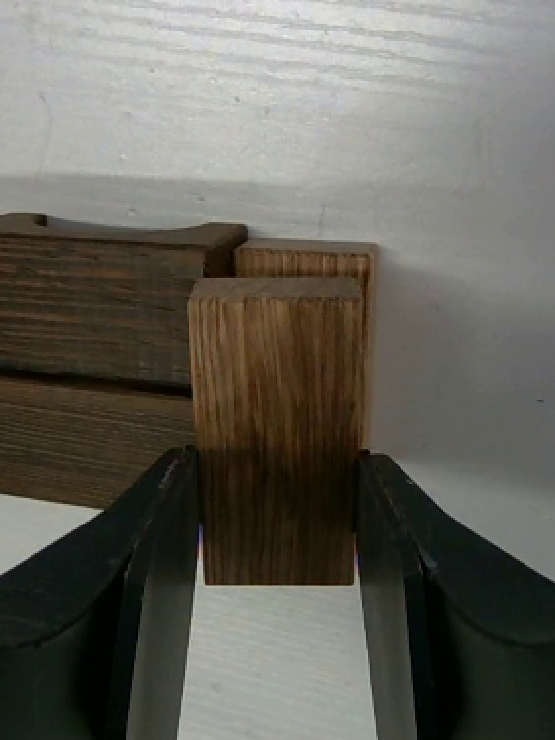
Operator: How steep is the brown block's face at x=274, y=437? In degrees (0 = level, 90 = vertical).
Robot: 8 degrees.
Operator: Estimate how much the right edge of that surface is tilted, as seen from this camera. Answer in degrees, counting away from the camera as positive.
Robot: -5
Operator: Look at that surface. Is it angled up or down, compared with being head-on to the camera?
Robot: Down.
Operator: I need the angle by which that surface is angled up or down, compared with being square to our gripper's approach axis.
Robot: 31 degrees up.
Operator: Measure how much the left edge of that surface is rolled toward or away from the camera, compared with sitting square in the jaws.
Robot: 4 degrees away.
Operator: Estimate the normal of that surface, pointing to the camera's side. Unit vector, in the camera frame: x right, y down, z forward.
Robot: (-0.08, 0.32, -0.94)
